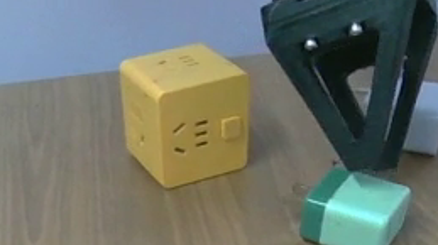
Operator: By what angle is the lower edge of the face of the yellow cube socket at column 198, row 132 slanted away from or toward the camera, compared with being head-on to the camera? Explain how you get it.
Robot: Normal (right, down, forward): (0.43, 0.36, -0.83)
Result: Away from the camera by 24 deg
